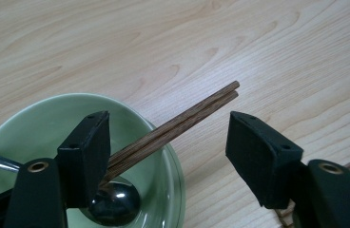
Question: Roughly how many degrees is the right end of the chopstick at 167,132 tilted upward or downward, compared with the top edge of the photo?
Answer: upward by 32°

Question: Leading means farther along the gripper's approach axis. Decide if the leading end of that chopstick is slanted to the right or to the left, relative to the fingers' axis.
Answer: to the right

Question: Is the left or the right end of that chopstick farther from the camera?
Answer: the right end

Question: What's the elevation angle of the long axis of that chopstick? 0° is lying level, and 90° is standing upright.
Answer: 0°

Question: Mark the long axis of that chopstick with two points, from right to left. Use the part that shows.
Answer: 240,86 and 96,176

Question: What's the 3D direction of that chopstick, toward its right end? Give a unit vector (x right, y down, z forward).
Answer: x=0.81, y=-0.50, z=0.29

